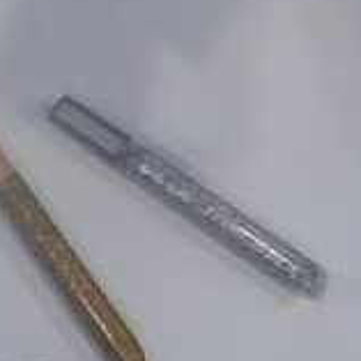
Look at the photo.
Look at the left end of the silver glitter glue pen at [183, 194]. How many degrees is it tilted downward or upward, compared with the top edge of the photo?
35° upward.

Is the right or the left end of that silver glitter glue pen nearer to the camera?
The left end.

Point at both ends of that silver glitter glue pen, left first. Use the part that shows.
[55, 103] and [323, 292]

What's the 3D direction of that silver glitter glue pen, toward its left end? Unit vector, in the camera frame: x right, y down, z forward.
(-0.78, -0.59, -0.20)

